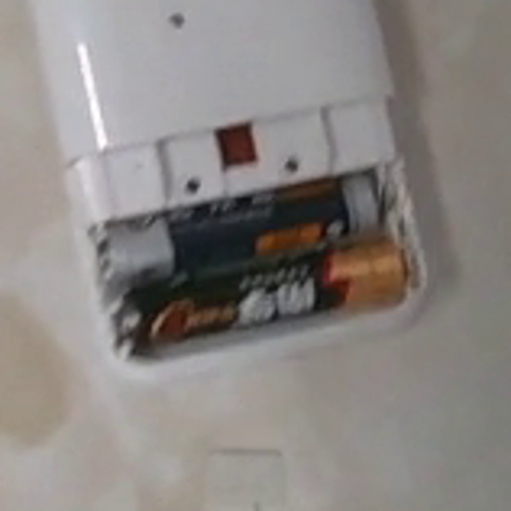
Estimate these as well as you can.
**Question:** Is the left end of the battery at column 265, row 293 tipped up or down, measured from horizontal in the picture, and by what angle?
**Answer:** down by 11 degrees

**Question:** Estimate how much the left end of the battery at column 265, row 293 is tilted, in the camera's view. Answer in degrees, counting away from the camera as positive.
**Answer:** -7

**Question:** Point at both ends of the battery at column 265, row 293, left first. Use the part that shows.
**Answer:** column 122, row 322 and column 408, row 265

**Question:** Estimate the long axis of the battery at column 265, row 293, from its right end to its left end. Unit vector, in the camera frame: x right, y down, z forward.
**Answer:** [-0.97, 0.19, -0.12]

